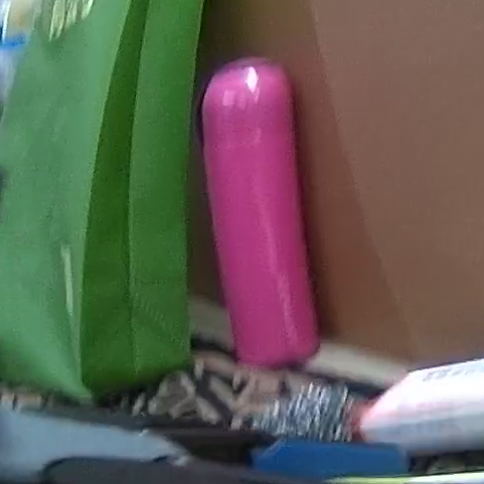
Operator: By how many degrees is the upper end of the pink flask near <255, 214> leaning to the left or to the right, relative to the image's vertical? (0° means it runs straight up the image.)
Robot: to the left by 7 degrees
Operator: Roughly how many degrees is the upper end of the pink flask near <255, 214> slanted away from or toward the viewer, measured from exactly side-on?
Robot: toward the viewer by 2 degrees
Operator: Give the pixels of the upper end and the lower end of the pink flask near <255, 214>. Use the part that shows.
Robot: <243, 60> and <281, 367>
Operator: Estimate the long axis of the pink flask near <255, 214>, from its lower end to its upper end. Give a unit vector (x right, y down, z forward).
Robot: (-0.18, -0.98, -0.07)
